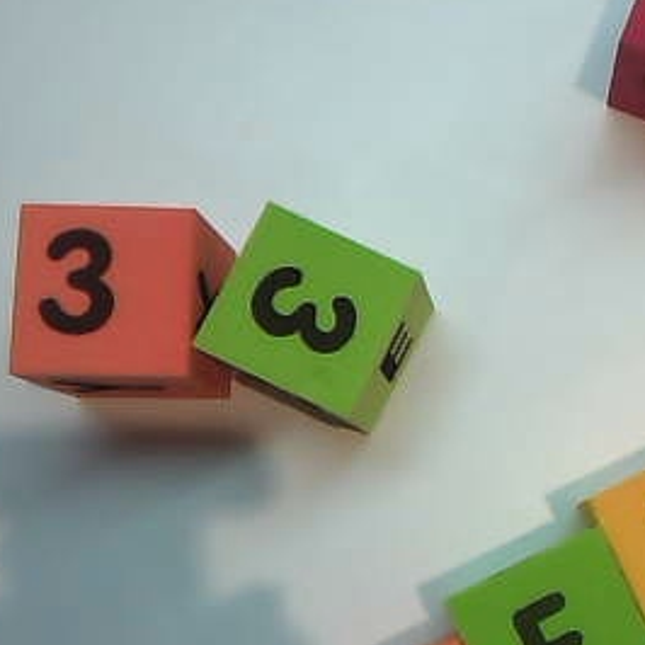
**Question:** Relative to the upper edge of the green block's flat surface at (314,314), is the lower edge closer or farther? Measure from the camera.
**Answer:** closer

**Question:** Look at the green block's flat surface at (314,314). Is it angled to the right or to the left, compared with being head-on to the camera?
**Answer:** left

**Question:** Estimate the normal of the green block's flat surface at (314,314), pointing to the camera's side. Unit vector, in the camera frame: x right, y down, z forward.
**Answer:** [-0.16, -0.19, -0.97]

